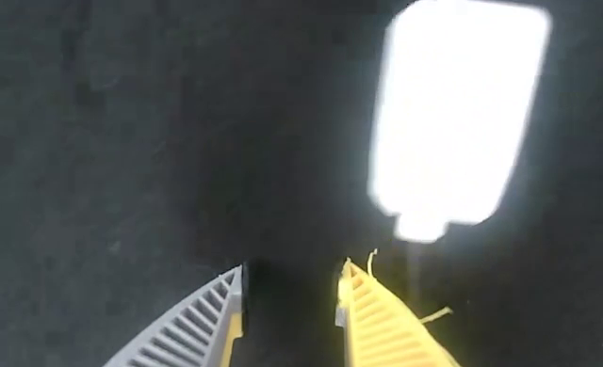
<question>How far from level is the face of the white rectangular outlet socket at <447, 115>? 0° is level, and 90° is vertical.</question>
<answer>0 deg</answer>
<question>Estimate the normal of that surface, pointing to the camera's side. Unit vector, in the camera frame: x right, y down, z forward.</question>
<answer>(0.05, 0.09, -0.99)</answer>
